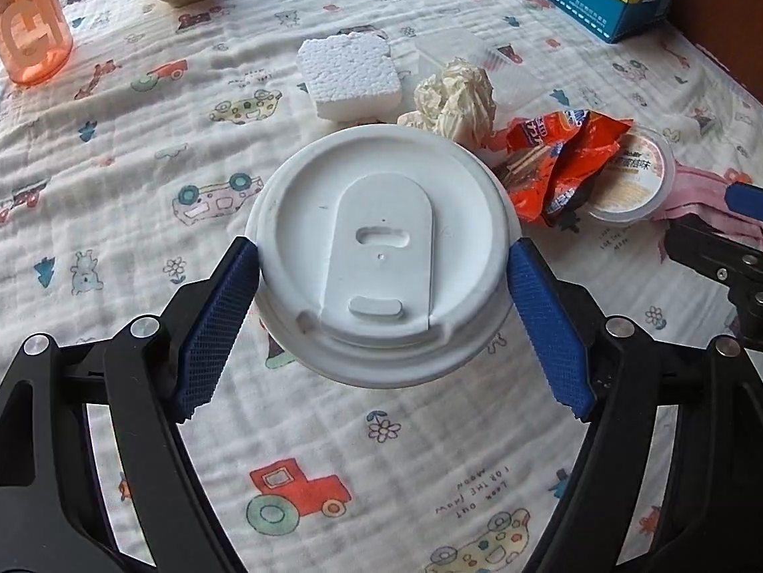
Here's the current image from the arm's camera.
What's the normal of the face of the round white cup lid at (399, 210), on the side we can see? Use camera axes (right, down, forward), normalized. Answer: (0.02, -0.27, -0.96)
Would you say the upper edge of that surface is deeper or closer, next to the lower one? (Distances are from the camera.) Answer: Deeper
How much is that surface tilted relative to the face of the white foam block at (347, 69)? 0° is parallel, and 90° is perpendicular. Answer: 6°
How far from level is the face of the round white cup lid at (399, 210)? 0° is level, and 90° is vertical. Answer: 7°
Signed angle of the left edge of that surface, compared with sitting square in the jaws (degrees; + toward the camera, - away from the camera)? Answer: 0
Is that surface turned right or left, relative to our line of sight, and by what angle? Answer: 3° right
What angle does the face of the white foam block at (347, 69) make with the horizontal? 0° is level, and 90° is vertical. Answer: 5°
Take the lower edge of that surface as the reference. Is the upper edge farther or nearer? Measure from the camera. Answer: Farther
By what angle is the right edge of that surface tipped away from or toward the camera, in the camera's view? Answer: 5° away
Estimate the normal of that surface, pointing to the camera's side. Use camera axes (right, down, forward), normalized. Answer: (0.12, -0.28, -0.95)
